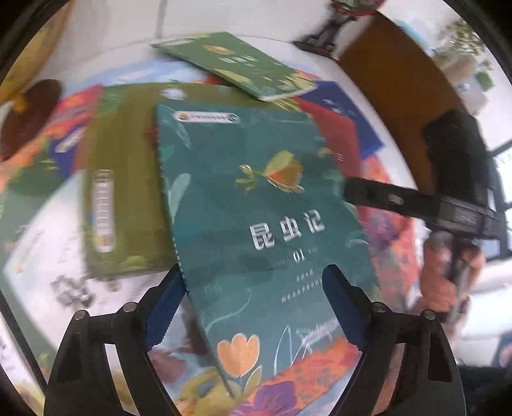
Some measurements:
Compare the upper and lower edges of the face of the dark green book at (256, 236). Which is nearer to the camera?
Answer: The lower edge.
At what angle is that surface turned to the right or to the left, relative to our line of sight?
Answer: To the right by 25°.
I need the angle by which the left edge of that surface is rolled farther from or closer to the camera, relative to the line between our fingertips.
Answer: Closer to the camera by 22°.
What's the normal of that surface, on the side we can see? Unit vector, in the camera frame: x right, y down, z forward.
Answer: x=0.40, y=-0.34, z=-0.85
